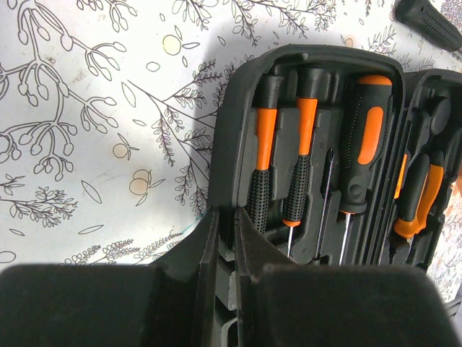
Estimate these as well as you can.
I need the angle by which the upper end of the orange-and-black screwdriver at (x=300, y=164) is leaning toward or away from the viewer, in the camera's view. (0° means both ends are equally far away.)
Toward by 16 degrees.
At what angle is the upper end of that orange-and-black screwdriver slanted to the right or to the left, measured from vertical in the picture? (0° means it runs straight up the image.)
Right by 8 degrees.
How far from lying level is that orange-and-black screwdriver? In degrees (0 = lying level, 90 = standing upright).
1 degree.
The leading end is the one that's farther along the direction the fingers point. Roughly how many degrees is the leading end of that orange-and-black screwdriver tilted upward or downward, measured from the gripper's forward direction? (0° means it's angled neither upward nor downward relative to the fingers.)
Up by 58 degrees.
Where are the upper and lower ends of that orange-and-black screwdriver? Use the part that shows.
(x=313, y=68) and (x=288, y=256)
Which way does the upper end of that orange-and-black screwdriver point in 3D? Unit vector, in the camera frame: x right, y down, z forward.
x=0.06, y=-0.95, z=-0.29
